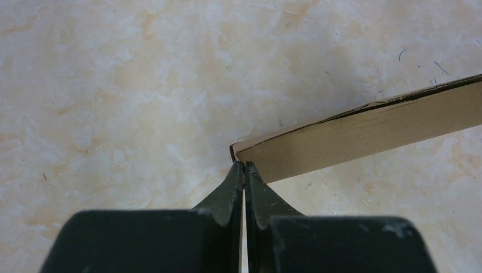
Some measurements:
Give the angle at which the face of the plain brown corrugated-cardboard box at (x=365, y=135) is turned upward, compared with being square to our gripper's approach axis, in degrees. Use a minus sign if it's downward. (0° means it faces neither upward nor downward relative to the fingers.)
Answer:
34
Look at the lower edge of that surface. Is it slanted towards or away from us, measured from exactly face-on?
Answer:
Away.
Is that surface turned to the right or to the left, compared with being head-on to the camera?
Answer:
Right.
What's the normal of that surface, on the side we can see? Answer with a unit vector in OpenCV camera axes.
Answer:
[0.08, 0.27, -0.96]
